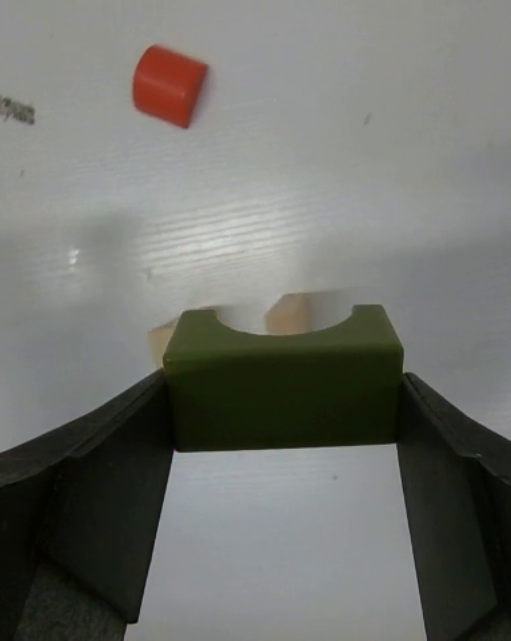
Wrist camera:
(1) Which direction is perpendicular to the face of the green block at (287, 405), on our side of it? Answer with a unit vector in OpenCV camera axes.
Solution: [-0.06, 0.38, -0.92]
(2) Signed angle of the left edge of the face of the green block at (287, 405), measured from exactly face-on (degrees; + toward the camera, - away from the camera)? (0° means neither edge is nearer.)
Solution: 0
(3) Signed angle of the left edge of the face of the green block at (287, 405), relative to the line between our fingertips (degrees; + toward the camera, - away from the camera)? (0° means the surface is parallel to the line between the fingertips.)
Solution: 2
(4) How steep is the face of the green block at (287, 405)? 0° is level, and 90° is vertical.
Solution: 14 degrees
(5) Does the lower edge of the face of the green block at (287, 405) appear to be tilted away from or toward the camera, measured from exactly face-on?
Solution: away
